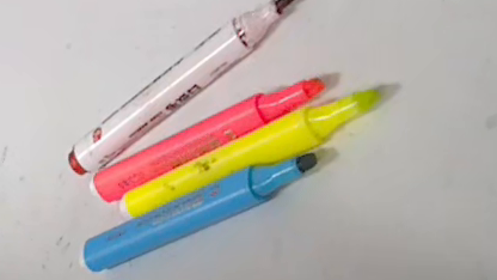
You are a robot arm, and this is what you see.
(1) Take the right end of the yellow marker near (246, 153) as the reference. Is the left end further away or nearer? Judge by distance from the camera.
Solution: further away
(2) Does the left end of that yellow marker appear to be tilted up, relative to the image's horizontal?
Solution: no
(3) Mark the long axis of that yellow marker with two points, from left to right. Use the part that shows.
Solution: (123, 206) and (381, 96)
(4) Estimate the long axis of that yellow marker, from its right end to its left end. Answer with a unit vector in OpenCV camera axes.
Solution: x=-0.83, y=0.33, z=0.44
